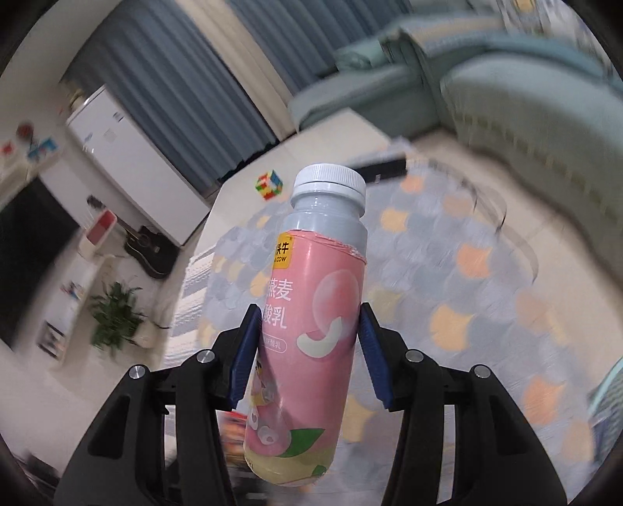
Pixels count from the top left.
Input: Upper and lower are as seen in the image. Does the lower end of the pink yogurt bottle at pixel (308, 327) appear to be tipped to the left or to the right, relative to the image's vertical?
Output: Left
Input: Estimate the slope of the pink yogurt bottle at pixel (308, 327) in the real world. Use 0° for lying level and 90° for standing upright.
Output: 18 degrees
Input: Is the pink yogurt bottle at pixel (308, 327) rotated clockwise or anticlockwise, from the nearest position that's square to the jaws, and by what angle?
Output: 11 degrees clockwise
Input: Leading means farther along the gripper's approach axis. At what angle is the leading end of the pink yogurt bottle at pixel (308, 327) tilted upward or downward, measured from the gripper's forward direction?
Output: 58 degrees up
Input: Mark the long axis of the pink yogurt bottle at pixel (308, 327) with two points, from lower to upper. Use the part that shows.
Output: (279, 484) and (335, 164)
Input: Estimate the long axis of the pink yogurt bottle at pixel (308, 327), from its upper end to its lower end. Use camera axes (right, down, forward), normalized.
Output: [-0.17, 0.94, -0.29]
